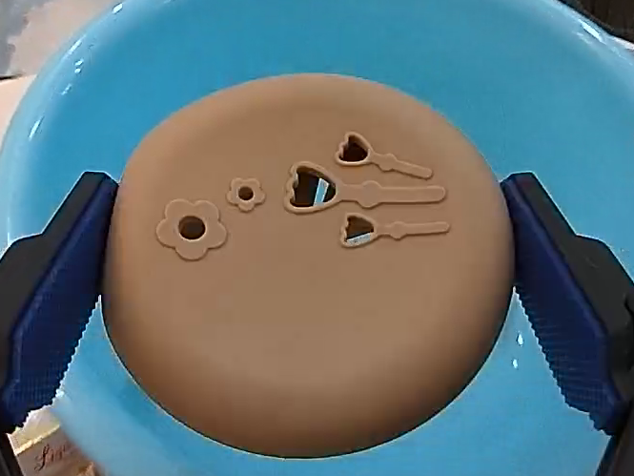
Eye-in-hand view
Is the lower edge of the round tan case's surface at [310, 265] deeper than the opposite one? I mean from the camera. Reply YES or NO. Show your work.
Normal (right, down, forward): [-0.02, -0.43, -0.90]
Result: NO
